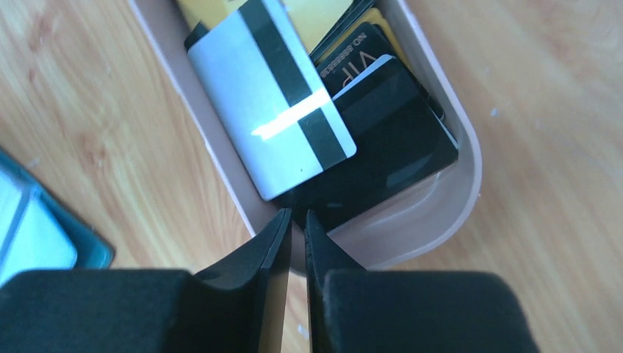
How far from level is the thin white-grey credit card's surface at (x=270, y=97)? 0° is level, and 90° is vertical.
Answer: 1 degree
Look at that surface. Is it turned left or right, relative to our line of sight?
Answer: left
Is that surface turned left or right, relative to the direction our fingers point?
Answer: left
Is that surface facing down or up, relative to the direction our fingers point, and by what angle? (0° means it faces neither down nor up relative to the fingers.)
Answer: up by 39 degrees
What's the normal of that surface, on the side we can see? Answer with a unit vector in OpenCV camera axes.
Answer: [-0.25, 0.18, -0.95]
